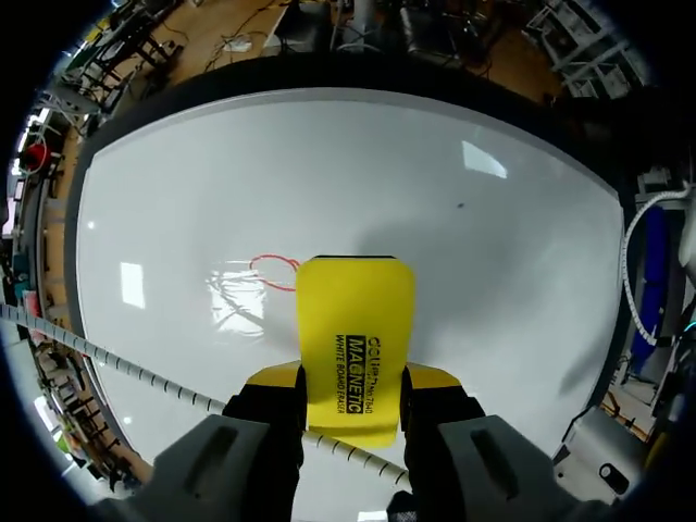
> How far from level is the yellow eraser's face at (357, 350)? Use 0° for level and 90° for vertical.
3°
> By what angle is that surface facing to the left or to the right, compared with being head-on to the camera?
to the left by 1°
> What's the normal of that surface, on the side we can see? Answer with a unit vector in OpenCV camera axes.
x=-0.06, y=0.03, z=-1.00
